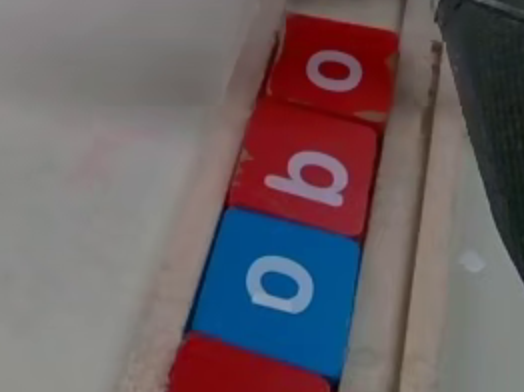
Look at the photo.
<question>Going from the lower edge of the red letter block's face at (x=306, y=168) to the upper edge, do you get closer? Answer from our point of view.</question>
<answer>No</answer>
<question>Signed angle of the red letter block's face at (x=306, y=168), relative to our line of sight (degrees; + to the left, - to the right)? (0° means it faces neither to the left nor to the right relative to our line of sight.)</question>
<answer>-8</answer>
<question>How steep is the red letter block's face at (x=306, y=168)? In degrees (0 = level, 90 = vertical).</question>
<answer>1 degree</answer>
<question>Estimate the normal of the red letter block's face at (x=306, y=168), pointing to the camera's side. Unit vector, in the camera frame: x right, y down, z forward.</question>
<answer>[0.08, -0.49, -0.87]</answer>
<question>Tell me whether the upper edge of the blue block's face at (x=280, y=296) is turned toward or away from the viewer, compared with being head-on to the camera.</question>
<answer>Away from the viewer</answer>
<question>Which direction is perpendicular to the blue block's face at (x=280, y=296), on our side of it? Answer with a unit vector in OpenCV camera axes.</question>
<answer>[0.05, -0.49, -0.87]</answer>
